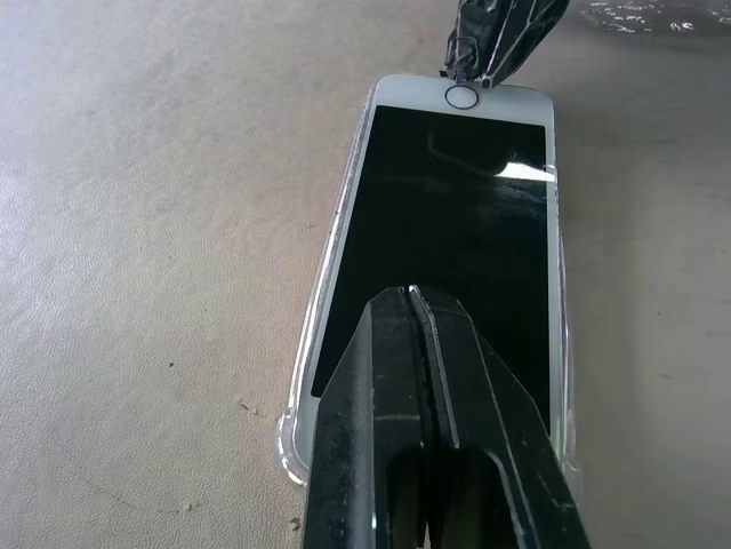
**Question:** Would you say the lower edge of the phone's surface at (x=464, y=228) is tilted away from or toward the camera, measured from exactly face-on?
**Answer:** Toward

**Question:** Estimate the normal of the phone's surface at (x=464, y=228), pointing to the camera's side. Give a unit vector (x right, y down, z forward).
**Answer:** (-0.02, -0.47, -0.88)

